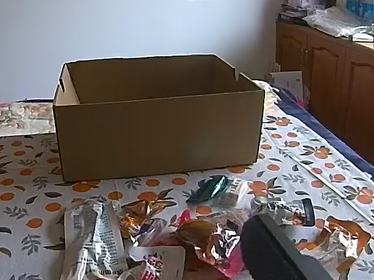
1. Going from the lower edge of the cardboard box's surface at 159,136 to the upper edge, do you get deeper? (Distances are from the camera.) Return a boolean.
false
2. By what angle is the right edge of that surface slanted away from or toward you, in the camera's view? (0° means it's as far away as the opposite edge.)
away by 13°
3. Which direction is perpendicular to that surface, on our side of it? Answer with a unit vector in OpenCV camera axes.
[0.26, 0.47, -0.84]
